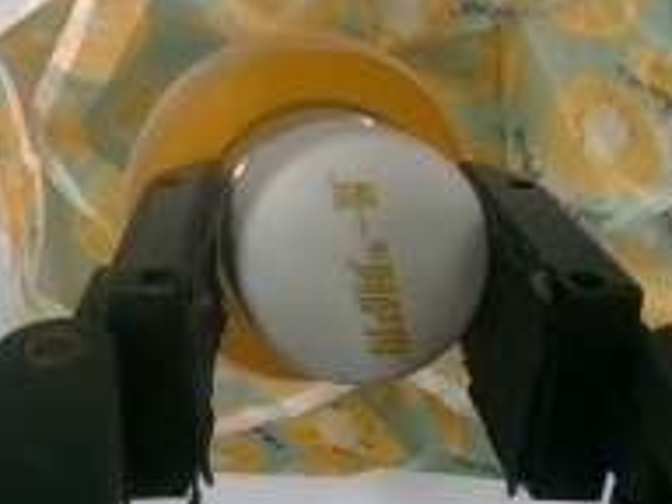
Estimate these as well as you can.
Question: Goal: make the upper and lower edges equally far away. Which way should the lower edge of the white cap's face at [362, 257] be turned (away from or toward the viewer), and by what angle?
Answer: Turn it toward the viewer by 7°.

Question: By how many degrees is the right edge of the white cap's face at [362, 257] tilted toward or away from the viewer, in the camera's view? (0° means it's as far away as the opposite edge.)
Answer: Away by 12°.

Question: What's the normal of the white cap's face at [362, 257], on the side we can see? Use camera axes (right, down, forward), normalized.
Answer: (0.17, 0.11, -0.98)

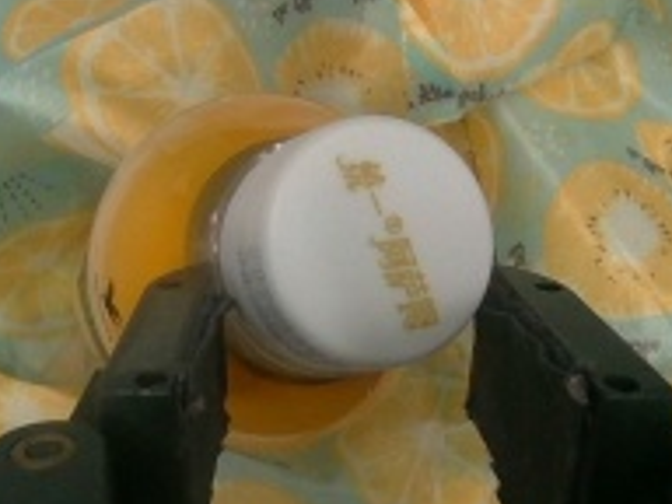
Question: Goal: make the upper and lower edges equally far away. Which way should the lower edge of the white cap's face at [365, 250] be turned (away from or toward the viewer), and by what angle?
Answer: Turn it away from the viewer by 3°.

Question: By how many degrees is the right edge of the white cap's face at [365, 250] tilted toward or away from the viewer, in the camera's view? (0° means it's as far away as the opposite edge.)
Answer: Away by 18°.

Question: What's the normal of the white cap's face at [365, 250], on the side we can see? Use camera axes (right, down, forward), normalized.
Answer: (0.27, -0.05, -0.96)

